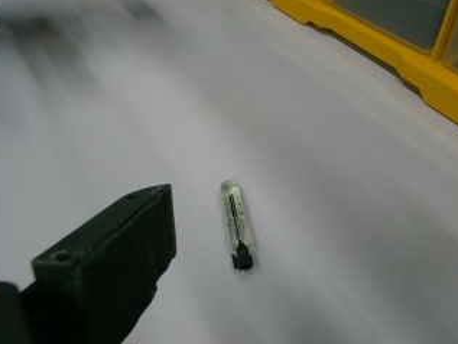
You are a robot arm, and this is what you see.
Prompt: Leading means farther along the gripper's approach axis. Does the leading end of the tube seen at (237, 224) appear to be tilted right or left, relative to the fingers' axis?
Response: left

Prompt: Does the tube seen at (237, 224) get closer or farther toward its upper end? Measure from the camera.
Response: farther

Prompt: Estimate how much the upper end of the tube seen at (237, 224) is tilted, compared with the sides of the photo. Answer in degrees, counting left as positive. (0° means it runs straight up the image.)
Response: 12

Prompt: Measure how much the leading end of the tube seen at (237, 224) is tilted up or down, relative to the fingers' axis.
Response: up by 37°

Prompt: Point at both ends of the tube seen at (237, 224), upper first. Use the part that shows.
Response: (228, 180) and (247, 268)

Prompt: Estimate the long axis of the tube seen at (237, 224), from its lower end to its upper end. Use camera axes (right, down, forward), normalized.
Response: (-0.17, -0.78, 0.60)

